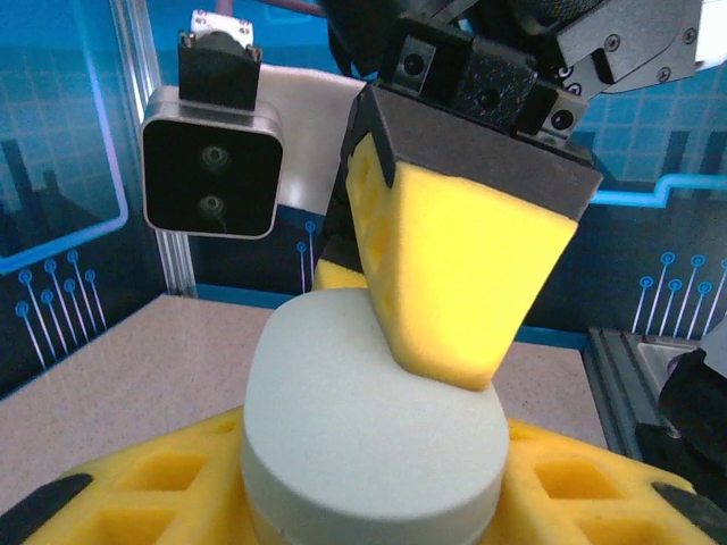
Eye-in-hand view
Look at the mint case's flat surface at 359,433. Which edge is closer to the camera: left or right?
The left edge

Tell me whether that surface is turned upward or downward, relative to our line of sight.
Upward

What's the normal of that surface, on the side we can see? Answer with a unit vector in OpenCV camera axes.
[0.18, -0.84, -0.52]

